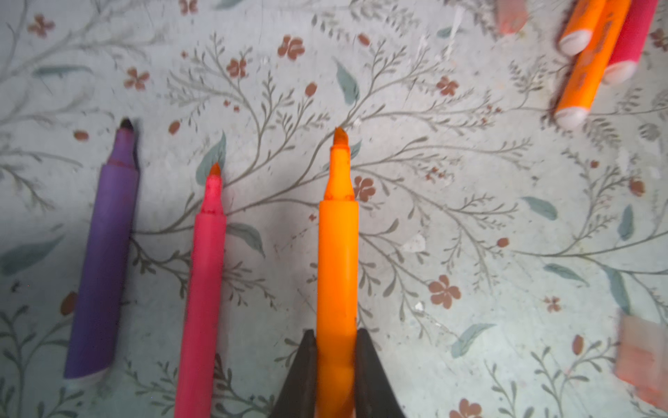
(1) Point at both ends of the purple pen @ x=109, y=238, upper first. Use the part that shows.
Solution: x=127, y=118 and x=88, y=378
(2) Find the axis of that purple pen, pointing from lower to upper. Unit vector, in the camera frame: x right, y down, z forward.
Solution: [0.03, -0.99, 0.14]
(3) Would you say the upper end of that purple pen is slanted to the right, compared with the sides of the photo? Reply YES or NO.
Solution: YES
